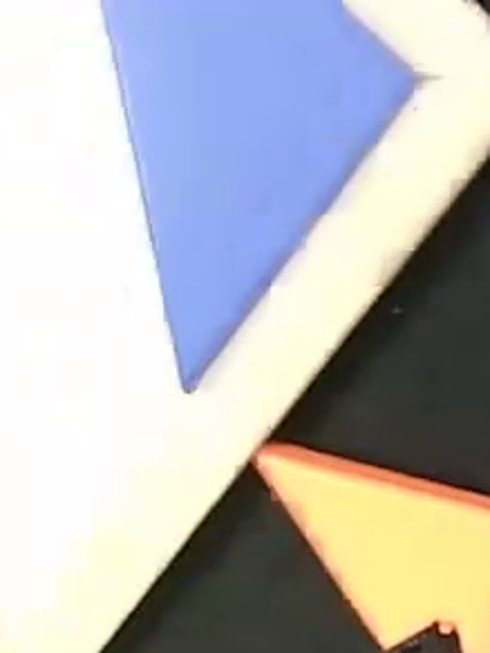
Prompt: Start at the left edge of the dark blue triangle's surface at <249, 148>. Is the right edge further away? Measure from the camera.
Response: no

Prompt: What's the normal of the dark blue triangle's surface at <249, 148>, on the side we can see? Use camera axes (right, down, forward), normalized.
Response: x=-0.18, y=0.12, z=-0.98

